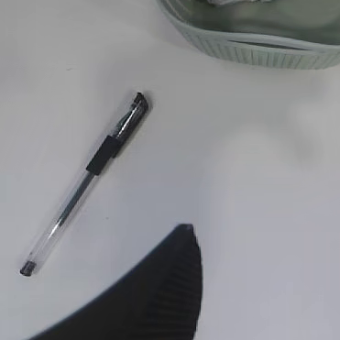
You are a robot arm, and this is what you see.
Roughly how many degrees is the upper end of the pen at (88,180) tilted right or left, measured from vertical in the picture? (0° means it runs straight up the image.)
35° right
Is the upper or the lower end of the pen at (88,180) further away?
lower
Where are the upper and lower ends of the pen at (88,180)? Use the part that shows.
(146,97) and (23,274)
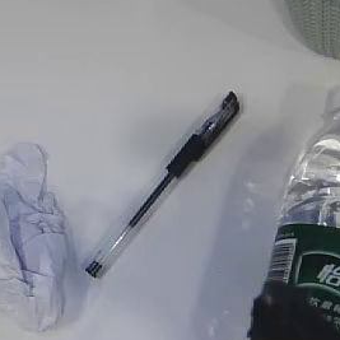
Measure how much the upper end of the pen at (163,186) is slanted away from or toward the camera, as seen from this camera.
4° away
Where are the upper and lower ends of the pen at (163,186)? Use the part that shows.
(238,97) and (89,273)
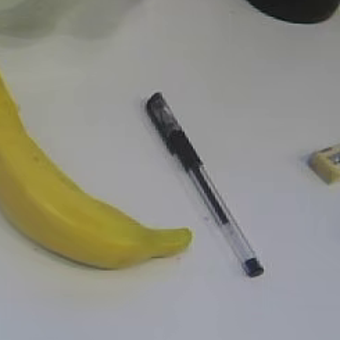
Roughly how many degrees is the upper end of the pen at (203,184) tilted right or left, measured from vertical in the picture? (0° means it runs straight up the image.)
31° left
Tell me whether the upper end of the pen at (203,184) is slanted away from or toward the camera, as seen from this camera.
away
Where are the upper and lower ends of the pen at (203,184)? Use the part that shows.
(150,97) and (259,275)
